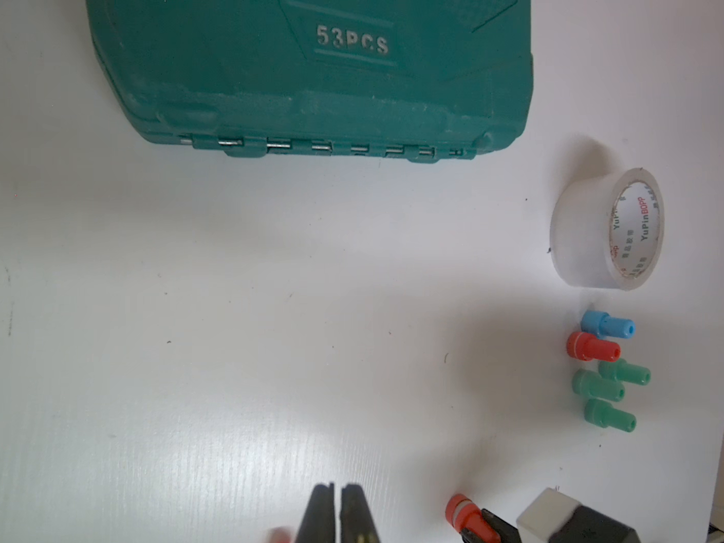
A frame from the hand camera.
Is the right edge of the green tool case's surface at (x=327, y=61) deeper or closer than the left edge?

deeper

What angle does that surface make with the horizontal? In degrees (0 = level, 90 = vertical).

1°

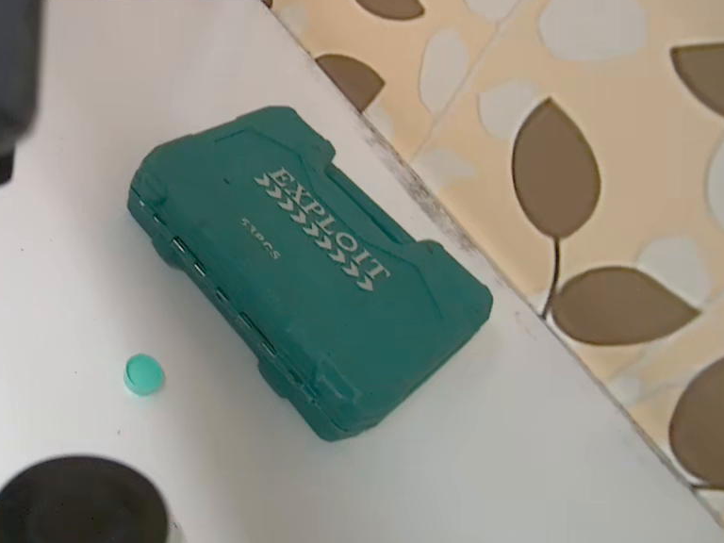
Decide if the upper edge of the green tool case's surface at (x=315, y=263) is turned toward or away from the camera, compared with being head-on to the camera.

away from the camera

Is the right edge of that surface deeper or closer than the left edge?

deeper

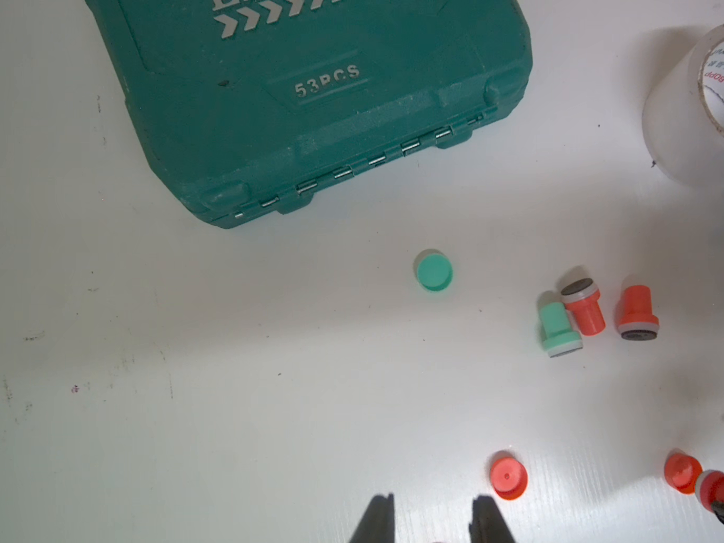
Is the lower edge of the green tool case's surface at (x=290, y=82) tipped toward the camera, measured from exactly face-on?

yes

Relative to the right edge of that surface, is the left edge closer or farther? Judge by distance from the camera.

farther

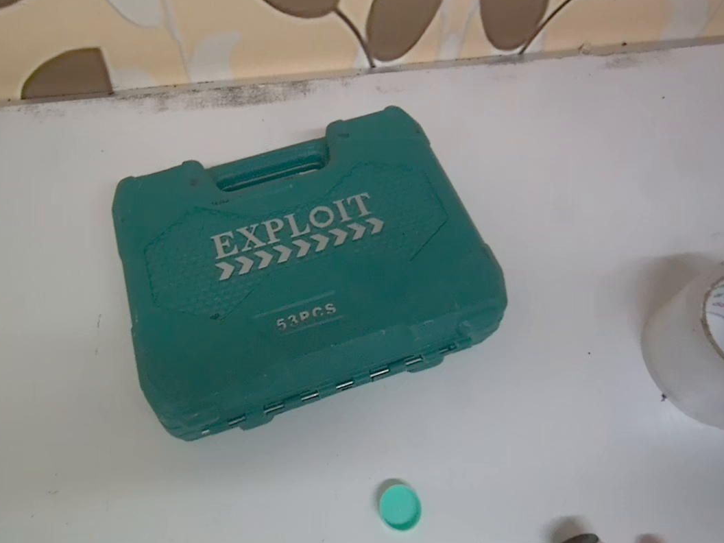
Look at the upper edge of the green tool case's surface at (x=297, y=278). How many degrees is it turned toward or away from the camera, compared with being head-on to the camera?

away from the camera by 34°

